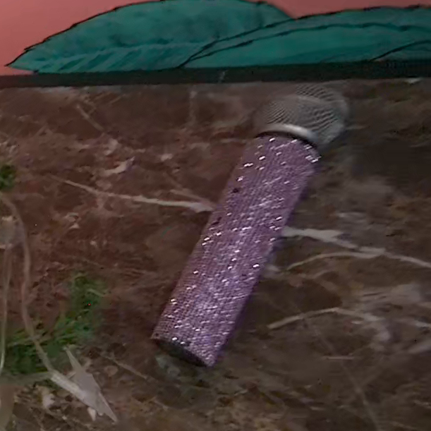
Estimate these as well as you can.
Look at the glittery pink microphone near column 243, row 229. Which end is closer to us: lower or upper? Lower.
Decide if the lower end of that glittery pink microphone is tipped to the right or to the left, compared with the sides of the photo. Left.
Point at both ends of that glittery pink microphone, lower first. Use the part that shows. column 181, row 358 and column 313, row 85
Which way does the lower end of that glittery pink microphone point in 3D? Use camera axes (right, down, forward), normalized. [-0.33, 0.82, -0.47]
